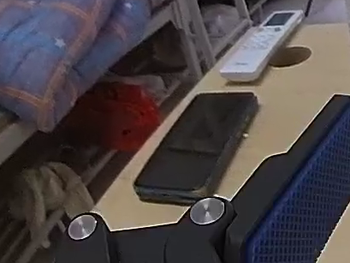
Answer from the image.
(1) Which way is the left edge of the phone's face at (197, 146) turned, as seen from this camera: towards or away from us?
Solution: Away
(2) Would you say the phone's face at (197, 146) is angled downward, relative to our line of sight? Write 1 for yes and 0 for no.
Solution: 0
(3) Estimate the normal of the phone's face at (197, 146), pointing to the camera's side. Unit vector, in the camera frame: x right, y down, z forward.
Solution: (-0.32, -0.84, -0.44)
